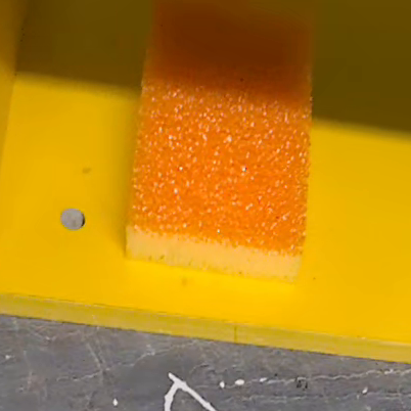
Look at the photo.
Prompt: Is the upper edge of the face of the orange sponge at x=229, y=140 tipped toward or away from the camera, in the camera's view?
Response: Away.

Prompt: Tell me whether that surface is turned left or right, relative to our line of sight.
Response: Right.

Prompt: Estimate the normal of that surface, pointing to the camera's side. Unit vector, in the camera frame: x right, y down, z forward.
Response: x=0.10, y=-0.67, z=-0.74

